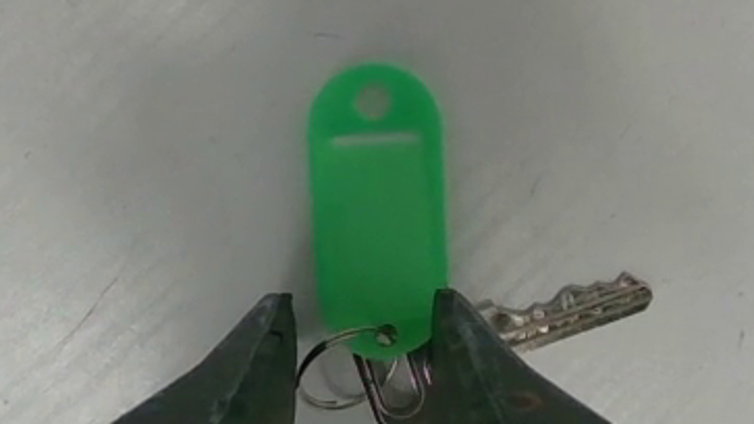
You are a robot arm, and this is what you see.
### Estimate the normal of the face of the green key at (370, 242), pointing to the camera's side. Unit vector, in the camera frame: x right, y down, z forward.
[0.02, 0.21, -0.98]

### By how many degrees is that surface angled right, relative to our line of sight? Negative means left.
1

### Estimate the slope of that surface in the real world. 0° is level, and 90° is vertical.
5°

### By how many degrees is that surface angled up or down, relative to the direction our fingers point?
up by 39°

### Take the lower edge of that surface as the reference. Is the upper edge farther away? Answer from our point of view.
nope

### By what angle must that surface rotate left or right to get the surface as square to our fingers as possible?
turn it left by 1°

